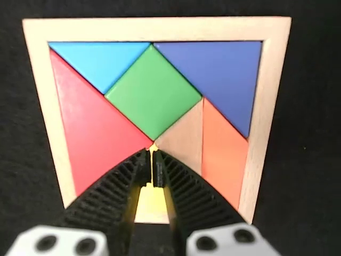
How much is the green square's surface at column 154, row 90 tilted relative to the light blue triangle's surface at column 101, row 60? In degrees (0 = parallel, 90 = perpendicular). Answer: 0°.
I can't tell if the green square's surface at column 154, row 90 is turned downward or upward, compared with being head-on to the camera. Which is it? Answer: Downward.
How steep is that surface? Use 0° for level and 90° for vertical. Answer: 2°.
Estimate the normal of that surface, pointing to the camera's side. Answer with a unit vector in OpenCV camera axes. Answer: x=-0.05, y=0.40, z=-0.92
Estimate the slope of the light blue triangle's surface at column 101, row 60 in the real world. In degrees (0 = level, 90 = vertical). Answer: 2°.
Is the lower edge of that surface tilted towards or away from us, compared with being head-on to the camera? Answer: Away from us.
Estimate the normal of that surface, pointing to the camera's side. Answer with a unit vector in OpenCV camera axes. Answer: x=-0.05, y=0.40, z=-0.92
